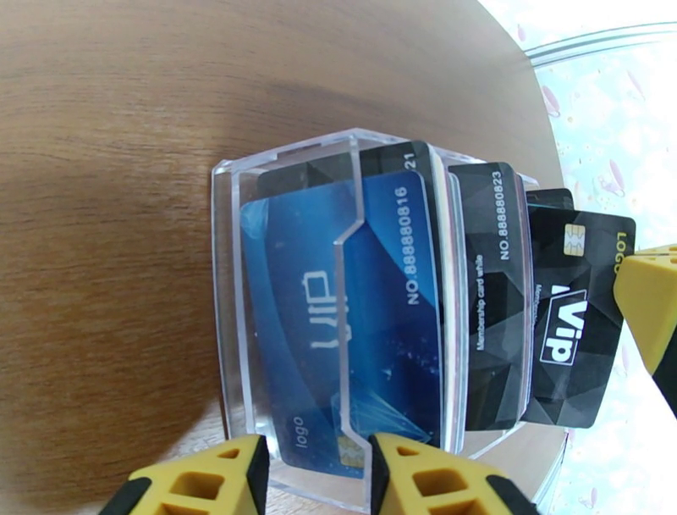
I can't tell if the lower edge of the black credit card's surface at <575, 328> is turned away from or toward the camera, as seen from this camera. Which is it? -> Away from the camera
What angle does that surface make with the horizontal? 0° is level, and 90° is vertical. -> 65°
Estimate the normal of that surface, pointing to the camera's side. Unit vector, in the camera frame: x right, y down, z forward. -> x=-0.40, y=0.11, z=-0.91
